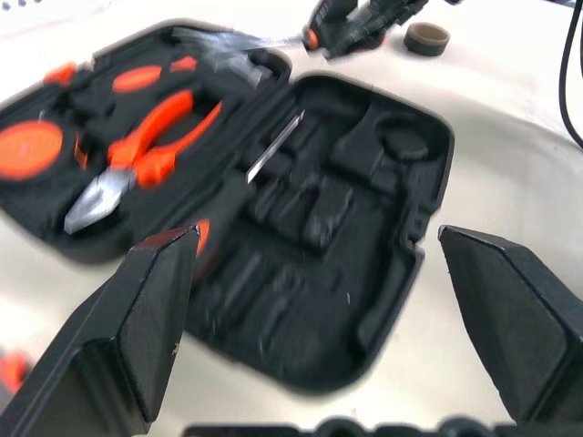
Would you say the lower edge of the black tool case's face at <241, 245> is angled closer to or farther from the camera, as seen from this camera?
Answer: closer to the camera
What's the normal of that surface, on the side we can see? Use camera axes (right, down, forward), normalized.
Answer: (0.18, -0.55, -0.82)
